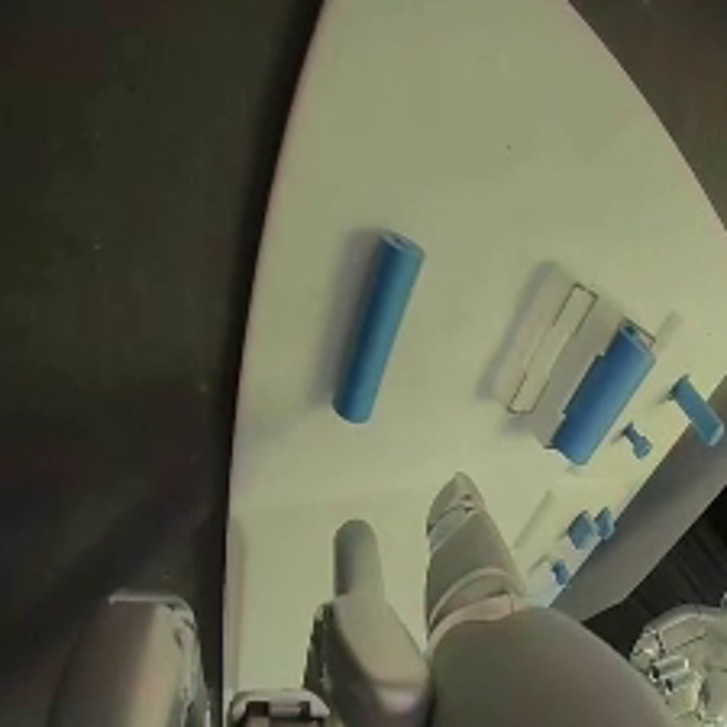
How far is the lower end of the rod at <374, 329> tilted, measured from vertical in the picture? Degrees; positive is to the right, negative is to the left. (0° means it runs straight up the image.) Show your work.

Ends: lower <346, 421>; upper <405, 237>
Result: -18

